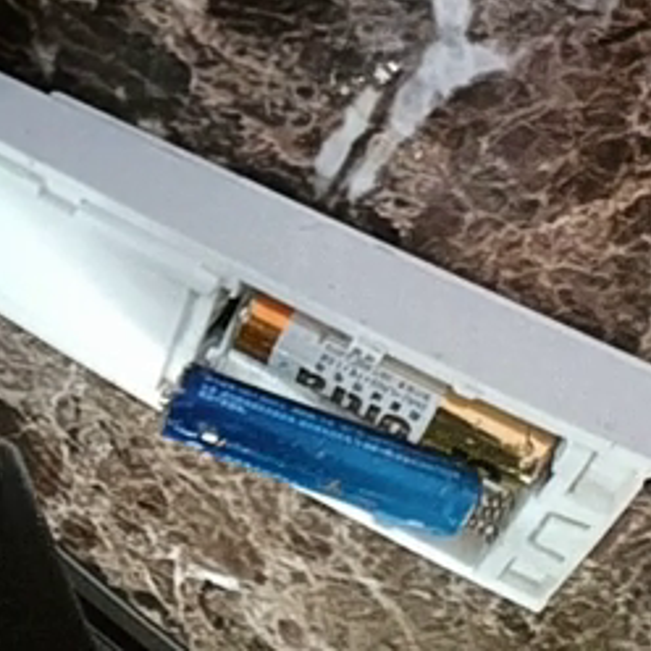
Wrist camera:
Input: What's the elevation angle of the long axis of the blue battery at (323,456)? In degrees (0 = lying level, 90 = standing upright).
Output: 7 degrees.
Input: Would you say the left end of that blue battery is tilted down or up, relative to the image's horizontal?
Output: Up.
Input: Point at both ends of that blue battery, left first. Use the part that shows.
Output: (172,399) and (476,509)
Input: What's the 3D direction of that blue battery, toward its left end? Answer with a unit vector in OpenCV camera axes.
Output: [-0.94, -0.34, 0.01]
